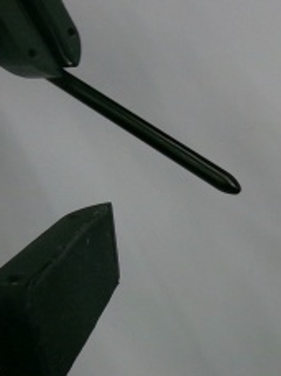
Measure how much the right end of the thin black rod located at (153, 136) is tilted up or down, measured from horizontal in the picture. Down by 33°
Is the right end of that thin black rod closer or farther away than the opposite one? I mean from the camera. Closer
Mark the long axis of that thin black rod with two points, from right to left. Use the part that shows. (239, 191) and (52, 72)
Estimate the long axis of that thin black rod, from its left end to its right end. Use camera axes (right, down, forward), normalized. (0.77, 0.53, -0.37)
